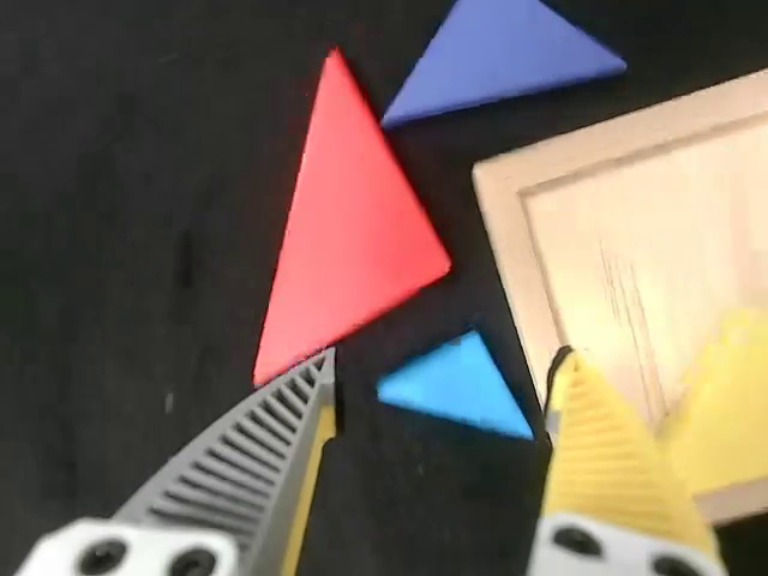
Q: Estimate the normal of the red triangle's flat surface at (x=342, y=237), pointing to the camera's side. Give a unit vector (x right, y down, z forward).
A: (-0.06, 0.18, -0.98)
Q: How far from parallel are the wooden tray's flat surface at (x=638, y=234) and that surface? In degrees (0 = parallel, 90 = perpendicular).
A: 3 degrees
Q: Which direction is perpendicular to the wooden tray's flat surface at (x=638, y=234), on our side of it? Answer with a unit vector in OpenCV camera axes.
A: (-0.02, 0.16, -0.99)
